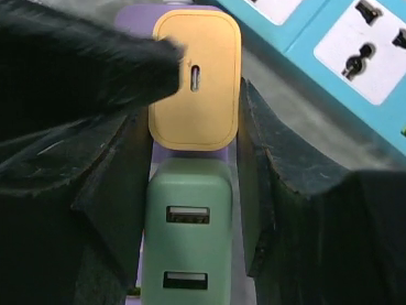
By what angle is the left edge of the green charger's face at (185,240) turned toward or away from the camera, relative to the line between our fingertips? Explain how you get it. Normal (right, down, forward): [0.02, 0.17, -0.99]
Line between the fingertips: [1.00, 0.01, -0.03]
Result: Toward by 3°
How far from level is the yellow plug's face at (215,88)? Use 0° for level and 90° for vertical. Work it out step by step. Normal (right, down, forward): [-0.03, 0.15, -0.99]
Up: [-0.07, 0.14, -0.99]
Result: 2°
